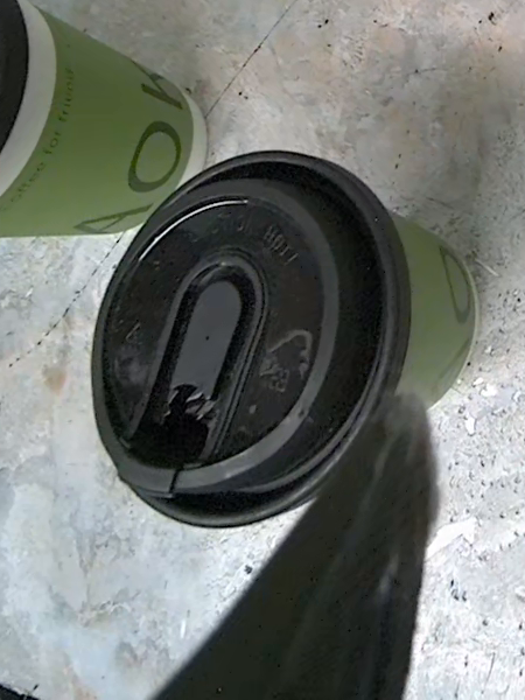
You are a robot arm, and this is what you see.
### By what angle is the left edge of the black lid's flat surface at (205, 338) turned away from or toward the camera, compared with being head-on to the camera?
away by 35 degrees

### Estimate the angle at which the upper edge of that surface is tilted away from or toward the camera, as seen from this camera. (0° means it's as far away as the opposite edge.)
away by 5 degrees

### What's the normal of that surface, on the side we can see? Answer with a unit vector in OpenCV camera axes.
x=-0.52, y=-0.05, z=-0.85

